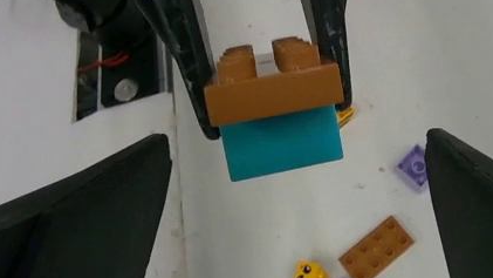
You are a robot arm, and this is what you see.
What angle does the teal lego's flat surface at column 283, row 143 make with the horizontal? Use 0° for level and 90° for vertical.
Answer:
46°
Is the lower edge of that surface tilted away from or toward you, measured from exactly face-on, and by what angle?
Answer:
away from me by 22°
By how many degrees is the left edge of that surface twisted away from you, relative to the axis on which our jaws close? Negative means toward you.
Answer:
-6
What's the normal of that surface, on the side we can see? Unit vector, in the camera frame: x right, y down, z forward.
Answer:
(-0.04, 0.36, -0.93)
